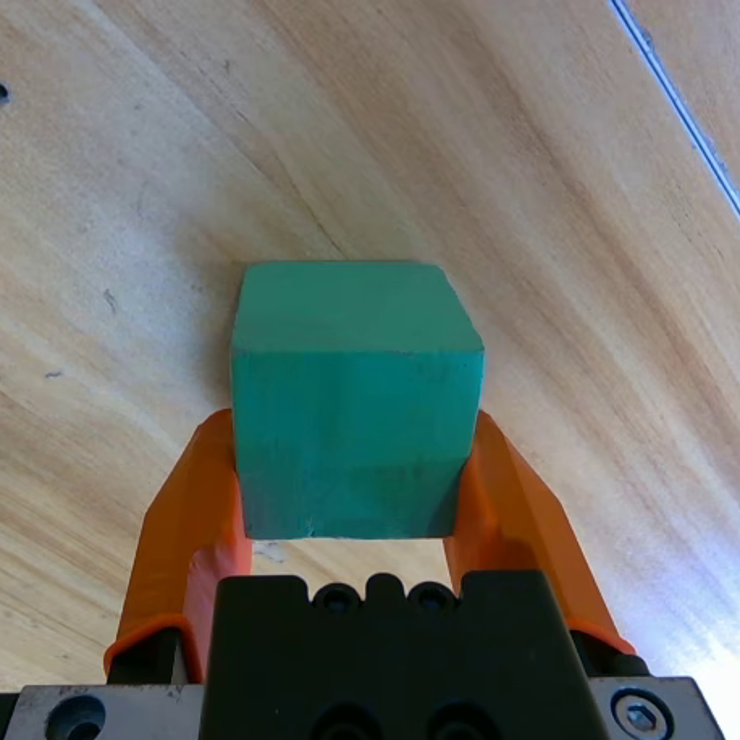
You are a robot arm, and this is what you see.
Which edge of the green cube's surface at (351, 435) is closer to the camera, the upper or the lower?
the upper edge
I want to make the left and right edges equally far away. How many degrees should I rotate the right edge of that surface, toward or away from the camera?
turn it 4° toward the camera
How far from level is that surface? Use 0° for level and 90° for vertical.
4°
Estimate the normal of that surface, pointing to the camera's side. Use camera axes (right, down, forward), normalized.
x=0.08, y=0.46, z=-0.89
